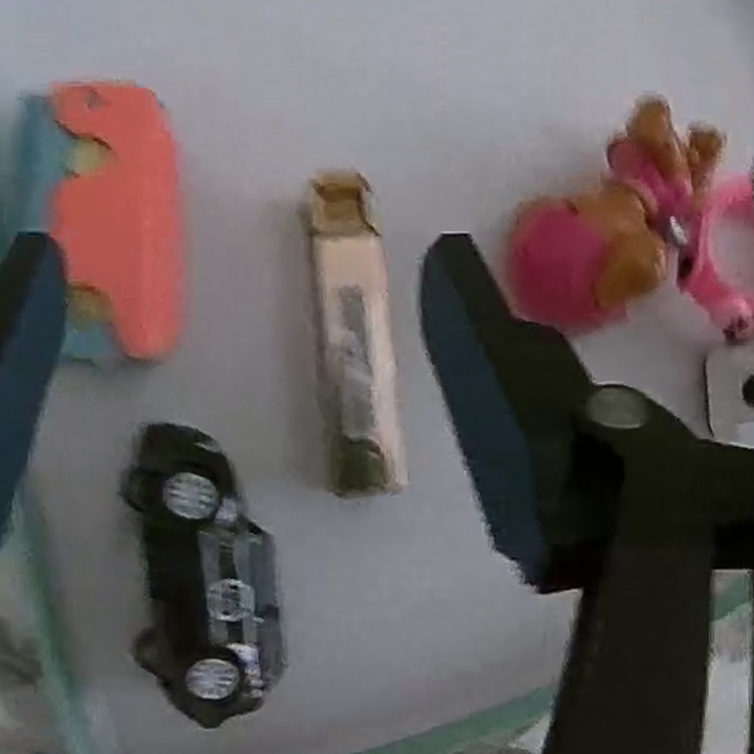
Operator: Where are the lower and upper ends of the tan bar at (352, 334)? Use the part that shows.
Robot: (370, 496) and (332, 171)
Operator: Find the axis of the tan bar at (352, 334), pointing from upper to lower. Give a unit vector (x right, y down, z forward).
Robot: x=0.12, y=0.99, z=-0.03
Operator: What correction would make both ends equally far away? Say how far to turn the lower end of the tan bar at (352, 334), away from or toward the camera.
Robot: turn it 5 deg away from the camera
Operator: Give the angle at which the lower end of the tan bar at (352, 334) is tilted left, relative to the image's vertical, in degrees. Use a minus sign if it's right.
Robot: -7
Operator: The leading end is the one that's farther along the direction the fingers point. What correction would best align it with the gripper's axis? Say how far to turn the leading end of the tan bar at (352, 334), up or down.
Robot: turn it 49 deg down
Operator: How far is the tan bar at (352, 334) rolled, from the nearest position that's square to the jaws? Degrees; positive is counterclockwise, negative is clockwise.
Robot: 6
